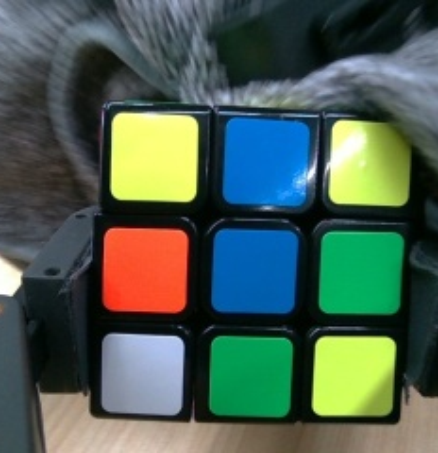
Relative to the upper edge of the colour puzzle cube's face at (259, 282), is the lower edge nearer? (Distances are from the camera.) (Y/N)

N

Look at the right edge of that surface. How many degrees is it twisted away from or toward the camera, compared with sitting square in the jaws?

Toward by 2°

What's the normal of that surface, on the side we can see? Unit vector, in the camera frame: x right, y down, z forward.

[0.02, 0.08, -1.00]

